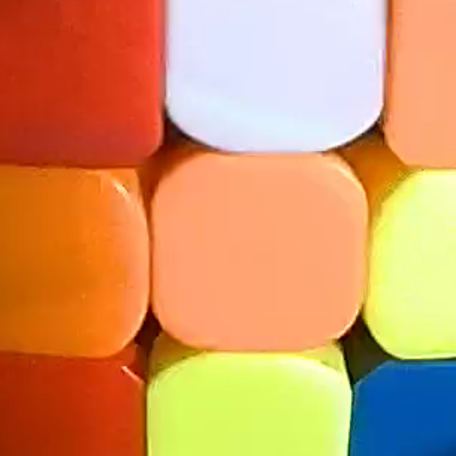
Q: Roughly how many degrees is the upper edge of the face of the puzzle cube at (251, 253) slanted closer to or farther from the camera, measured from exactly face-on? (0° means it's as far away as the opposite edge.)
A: 21° closer
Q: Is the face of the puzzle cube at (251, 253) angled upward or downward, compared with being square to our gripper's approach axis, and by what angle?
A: 14° up
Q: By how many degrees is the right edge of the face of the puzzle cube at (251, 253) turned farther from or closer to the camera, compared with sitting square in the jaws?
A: 0°
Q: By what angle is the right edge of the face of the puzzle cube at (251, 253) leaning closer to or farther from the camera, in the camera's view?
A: 2° farther
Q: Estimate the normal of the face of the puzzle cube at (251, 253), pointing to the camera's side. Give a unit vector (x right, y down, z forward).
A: [0.00, 0.34, -0.94]
